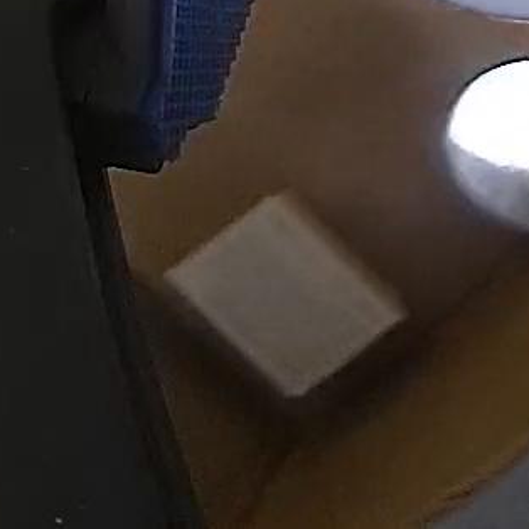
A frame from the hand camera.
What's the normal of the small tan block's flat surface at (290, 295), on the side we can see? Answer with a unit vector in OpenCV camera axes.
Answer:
x=-0.07, y=0.07, z=-0.99
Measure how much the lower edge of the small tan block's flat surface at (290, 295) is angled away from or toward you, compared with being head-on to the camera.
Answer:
Away by 6°.
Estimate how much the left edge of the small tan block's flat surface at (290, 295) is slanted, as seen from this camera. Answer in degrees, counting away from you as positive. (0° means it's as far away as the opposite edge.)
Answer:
3
